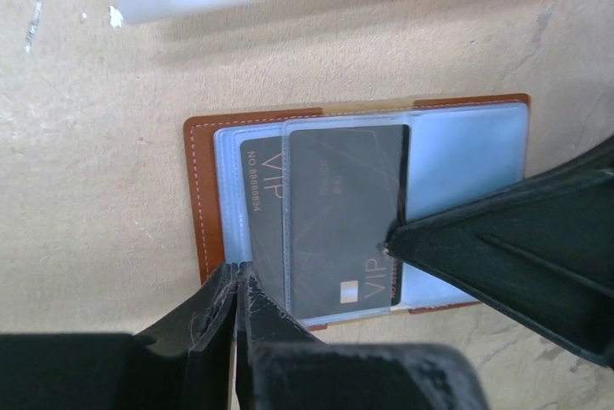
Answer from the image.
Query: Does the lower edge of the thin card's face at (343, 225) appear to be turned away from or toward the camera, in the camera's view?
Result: Away.
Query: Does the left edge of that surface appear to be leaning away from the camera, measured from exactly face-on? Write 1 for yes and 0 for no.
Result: 0
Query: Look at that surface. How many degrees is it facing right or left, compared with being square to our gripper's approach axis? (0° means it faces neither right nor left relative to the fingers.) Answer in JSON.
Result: {"direction": "right", "degrees": 10}
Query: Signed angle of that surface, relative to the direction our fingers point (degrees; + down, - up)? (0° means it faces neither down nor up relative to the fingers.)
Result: -33
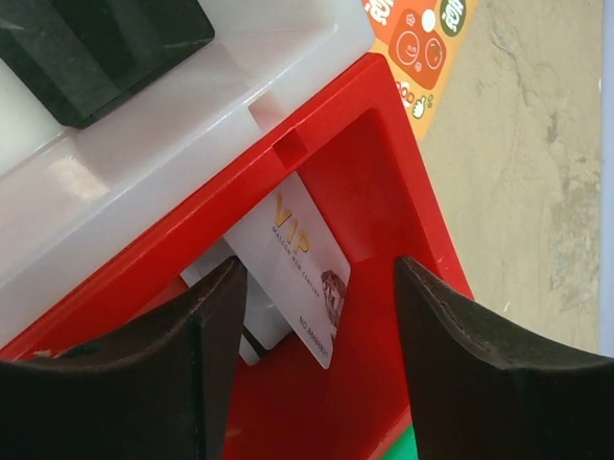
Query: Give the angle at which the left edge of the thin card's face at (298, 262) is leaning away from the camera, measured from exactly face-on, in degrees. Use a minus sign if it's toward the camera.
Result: -46
